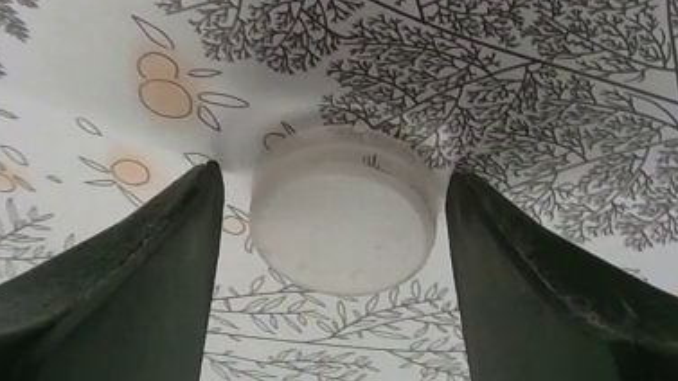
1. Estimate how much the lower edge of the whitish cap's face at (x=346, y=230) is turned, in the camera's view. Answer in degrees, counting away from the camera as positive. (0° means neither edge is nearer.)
40
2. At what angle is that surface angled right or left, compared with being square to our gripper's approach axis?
right by 2 deg
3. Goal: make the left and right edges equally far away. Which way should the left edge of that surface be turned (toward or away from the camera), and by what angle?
turn it away from the camera by 3 deg
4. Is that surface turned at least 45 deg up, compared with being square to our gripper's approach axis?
no
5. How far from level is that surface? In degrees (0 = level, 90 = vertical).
10 deg
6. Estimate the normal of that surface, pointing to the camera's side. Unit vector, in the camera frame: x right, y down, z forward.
(0.03, 0.60, -0.80)
